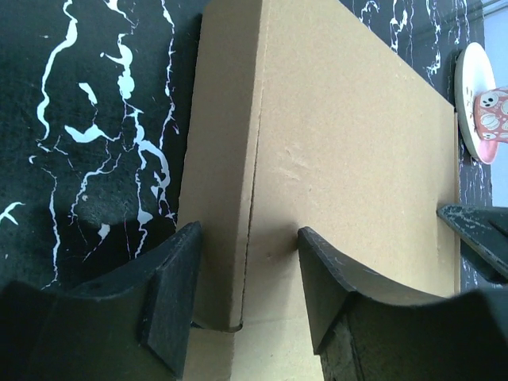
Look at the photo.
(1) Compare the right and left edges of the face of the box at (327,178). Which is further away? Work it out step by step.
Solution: Normal (right, down, forward): (0.64, -0.05, -0.77)
Result: Right.
